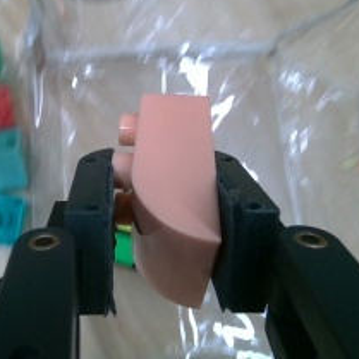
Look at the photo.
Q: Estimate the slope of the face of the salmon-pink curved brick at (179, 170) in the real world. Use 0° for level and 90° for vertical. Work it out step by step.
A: Normal (right, down, forward): (0.09, -0.64, -0.76)
Up: (0.26, -0.16, -0.95)
Result: 31 degrees
